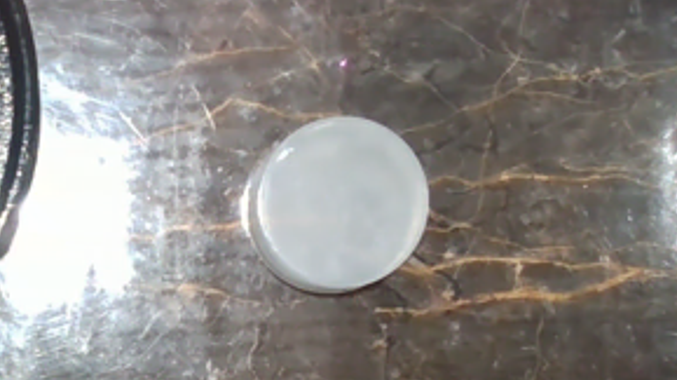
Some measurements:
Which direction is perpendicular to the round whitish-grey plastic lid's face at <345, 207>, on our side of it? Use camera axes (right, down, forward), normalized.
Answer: (0.17, -0.08, -0.98)
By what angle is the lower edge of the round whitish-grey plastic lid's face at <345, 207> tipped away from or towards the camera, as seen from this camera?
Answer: 4° towards the camera
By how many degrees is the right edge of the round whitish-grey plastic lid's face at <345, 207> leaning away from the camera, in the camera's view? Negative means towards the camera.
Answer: 10
